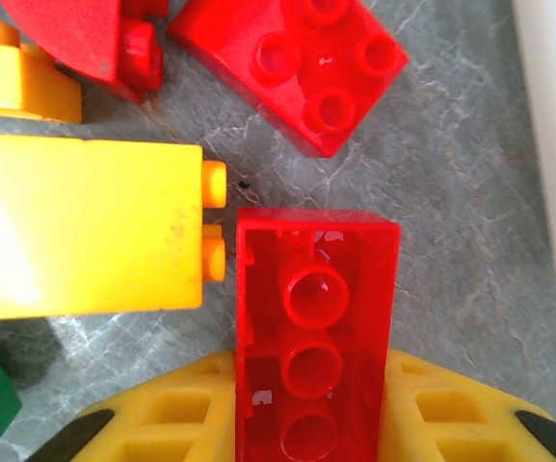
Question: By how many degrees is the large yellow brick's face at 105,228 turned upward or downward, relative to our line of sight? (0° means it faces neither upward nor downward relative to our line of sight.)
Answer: downward by 11 degrees

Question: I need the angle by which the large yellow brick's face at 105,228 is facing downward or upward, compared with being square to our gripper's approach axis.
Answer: upward by 15 degrees

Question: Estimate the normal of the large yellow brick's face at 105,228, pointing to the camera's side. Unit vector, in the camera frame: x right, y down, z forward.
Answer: (0.20, 0.19, -0.96)

